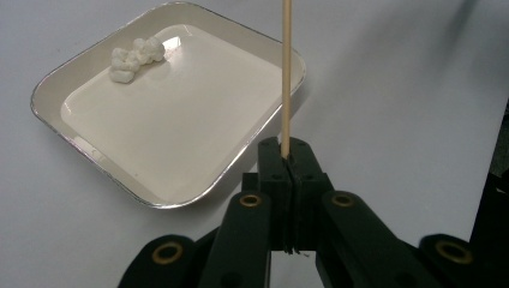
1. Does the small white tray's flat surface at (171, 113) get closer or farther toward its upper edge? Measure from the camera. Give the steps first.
Normal (right, down, forward): x=0.01, y=-0.51, z=-0.86
Result: farther
